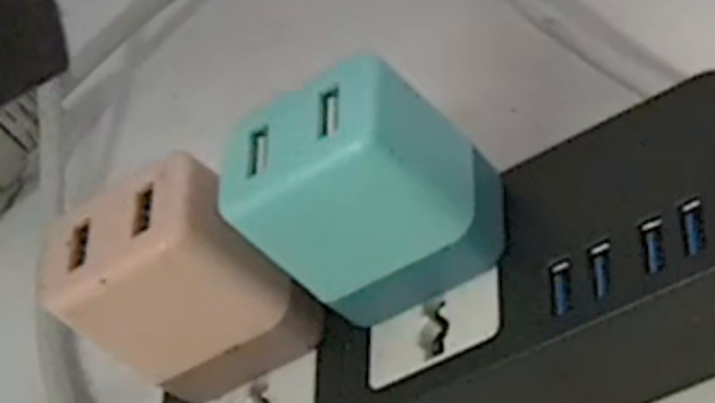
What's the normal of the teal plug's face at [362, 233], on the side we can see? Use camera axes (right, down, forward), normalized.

[-0.05, 0.76, -0.65]

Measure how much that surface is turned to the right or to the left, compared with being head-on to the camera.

5° to the left

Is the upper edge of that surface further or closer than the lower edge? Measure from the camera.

closer

